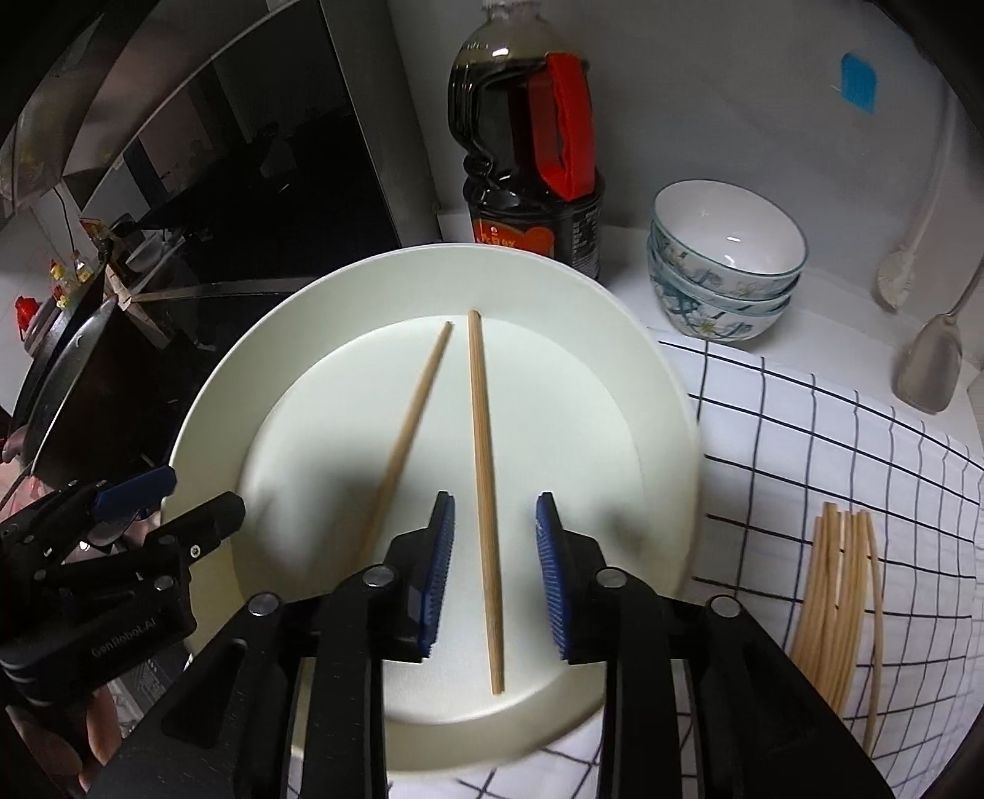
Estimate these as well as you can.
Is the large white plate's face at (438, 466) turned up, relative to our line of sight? yes
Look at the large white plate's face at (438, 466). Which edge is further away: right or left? left
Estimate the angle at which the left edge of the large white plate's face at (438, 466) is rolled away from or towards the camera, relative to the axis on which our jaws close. 8 degrees away
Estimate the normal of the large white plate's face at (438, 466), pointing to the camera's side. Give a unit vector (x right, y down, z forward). x=-0.14, y=-0.54, z=-0.83
